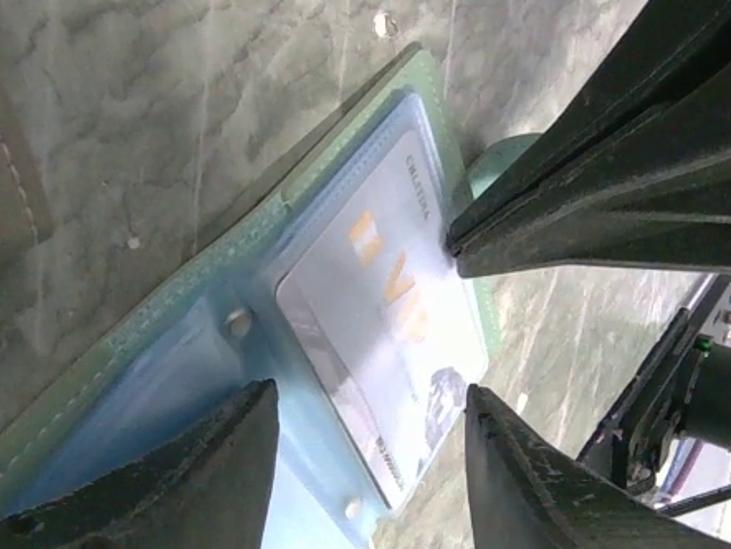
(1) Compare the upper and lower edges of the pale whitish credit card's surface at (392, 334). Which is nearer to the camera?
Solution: upper
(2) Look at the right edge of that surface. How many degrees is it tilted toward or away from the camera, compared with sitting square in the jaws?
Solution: 52° away
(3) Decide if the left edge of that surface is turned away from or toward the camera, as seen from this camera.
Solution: toward
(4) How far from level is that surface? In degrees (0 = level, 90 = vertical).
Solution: 1°
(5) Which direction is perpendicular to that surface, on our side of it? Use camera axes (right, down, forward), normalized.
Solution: (0.76, 0.21, -0.61)
